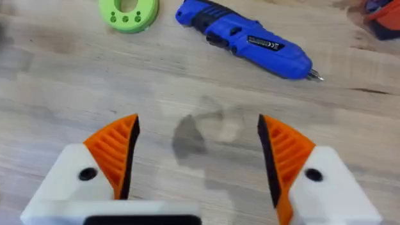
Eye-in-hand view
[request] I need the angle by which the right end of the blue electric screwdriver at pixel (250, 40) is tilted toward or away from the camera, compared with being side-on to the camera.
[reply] 5 deg toward
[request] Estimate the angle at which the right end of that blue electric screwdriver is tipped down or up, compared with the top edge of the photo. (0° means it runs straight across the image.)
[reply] 28 deg down
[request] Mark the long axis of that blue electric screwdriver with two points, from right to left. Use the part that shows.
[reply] (322, 79) and (180, 3)
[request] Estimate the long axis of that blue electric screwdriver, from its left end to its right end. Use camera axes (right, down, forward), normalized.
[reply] (0.85, 0.51, -0.12)
